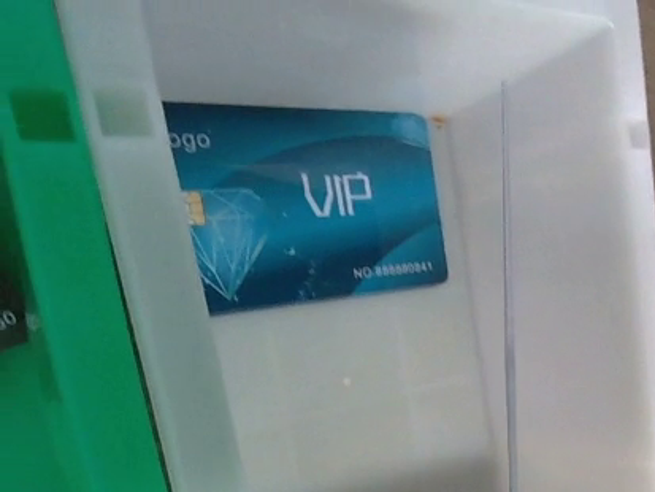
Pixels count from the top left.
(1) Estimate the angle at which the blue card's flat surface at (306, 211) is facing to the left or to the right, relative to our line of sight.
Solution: right by 19 degrees
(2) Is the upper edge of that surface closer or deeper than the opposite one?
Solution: deeper
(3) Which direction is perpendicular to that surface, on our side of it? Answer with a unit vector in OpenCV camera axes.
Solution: [0.34, -0.10, -0.93]
